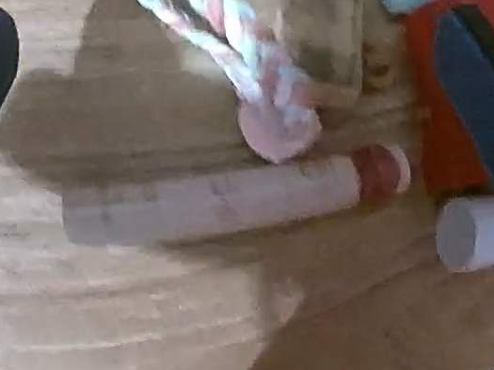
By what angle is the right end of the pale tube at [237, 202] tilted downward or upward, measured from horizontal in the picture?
Up by 9°.
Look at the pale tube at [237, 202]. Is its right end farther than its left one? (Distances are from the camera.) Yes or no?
Yes.
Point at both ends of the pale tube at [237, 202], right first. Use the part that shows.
[410, 165] and [62, 218]
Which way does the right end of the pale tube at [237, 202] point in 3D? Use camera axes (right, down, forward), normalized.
[0.97, -0.15, 0.20]
